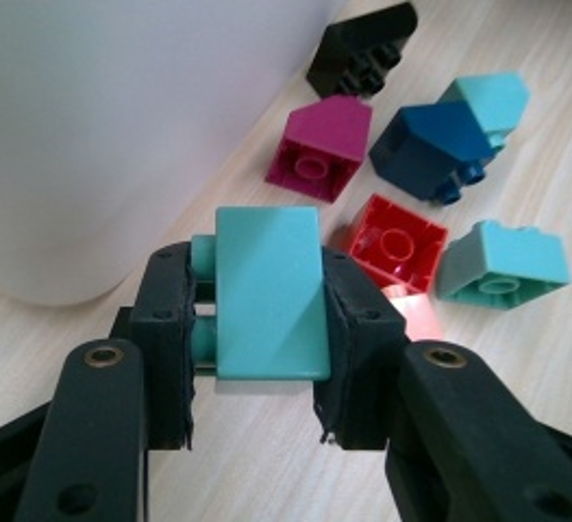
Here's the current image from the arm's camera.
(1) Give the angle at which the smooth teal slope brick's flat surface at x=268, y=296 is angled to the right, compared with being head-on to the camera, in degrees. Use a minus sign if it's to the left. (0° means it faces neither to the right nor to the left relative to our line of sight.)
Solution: 3
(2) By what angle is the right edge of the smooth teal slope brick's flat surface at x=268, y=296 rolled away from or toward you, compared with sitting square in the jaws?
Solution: 4 degrees toward me
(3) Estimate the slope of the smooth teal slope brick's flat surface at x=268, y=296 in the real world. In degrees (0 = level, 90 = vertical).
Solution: 10 degrees
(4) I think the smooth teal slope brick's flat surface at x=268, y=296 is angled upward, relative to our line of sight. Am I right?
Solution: Yes
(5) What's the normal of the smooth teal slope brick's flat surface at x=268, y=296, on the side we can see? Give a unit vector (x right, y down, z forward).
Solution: x=0.09, y=-0.38, z=-0.92
